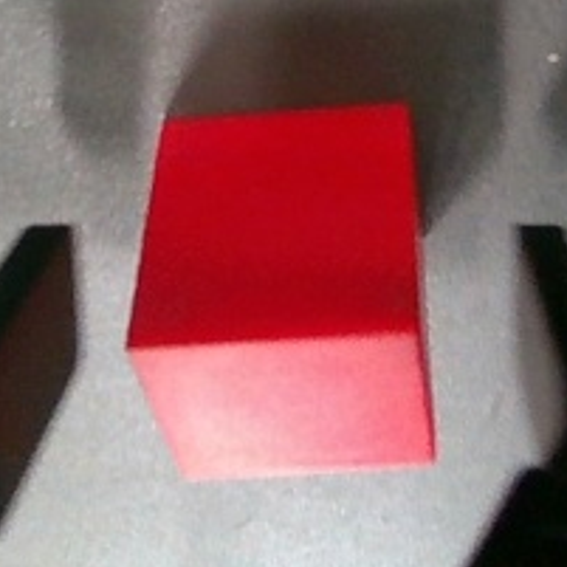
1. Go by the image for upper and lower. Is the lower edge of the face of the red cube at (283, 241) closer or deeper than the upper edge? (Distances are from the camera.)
Closer
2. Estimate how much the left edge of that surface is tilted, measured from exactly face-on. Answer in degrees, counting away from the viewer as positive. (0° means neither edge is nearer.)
10
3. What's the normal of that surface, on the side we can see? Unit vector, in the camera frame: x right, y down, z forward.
[-0.15, -0.55, -0.82]
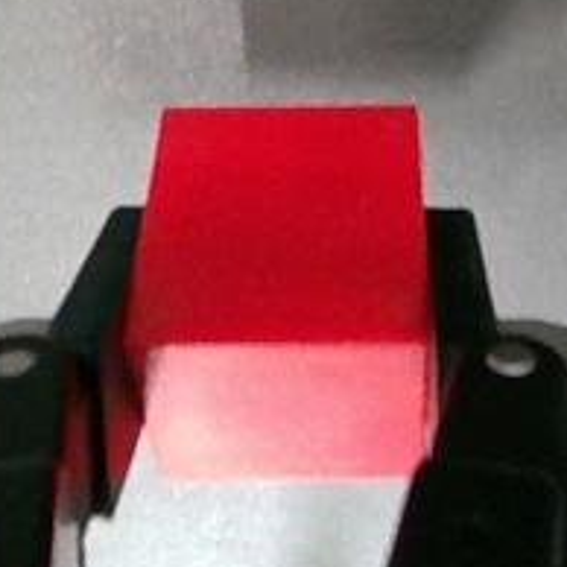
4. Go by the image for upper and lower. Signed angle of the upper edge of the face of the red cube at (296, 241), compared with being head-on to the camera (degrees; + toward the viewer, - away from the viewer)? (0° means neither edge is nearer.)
-32
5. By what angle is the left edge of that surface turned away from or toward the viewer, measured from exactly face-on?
Away from the viewer by 2 deg
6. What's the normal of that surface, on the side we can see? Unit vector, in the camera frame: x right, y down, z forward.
[-0.05, -0.50, -0.86]
